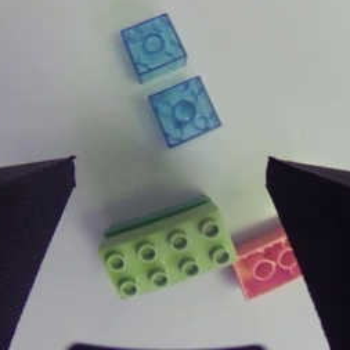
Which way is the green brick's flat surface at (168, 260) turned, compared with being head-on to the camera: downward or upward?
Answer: Downward.
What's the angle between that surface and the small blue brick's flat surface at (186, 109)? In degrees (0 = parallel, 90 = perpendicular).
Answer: 4 degrees.
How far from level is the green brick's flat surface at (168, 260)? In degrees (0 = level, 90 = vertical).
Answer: 3 degrees.
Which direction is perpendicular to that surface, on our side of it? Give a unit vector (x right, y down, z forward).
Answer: [0.04, 0.10, -0.99]
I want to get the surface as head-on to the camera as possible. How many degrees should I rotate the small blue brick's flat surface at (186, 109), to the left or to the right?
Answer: Turn it to the left by 3 degrees.
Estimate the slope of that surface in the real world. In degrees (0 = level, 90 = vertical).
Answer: 1 degree.
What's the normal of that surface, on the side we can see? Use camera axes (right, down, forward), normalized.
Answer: [0.01, 0.03, -1.00]
